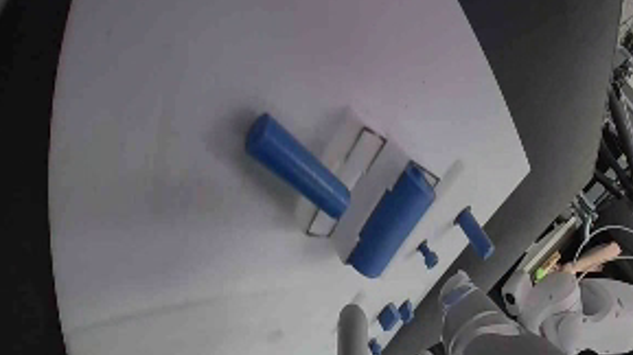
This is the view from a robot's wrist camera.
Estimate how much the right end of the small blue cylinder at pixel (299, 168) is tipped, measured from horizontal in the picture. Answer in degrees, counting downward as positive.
38
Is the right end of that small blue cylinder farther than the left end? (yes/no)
yes
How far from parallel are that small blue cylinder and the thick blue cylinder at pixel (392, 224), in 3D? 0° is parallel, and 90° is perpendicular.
76 deg
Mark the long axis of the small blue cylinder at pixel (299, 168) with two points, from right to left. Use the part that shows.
(347, 206) and (249, 130)
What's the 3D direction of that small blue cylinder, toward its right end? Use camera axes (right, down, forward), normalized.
(0.65, 0.43, 0.62)
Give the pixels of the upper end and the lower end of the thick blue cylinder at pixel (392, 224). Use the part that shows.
(426, 176) and (359, 272)
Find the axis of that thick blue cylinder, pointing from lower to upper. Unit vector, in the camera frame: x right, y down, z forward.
(0.50, -0.78, -0.37)
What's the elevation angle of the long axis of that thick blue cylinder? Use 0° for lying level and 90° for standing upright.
1 deg
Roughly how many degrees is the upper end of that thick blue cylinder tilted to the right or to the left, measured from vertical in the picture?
35 deg to the right
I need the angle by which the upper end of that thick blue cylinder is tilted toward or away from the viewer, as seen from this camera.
20 deg toward the viewer
